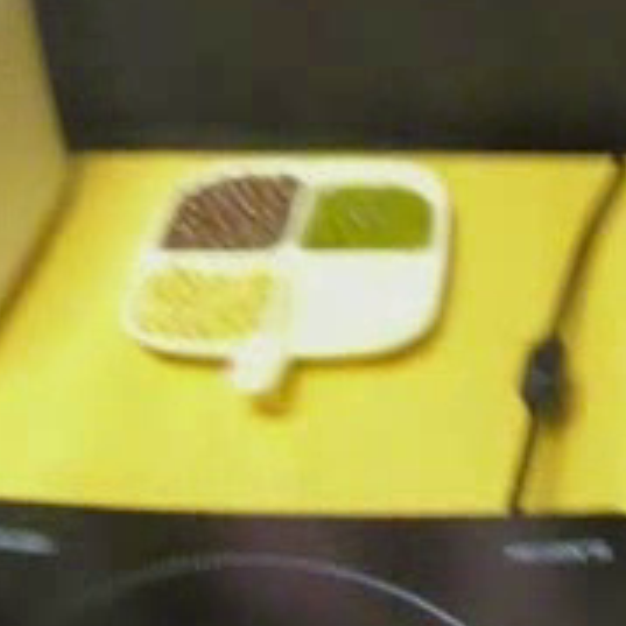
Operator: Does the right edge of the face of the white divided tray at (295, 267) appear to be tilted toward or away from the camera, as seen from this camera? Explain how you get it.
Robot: Normal (right, down, forward): (-0.13, -0.74, -0.66)
Result: Toward the camera
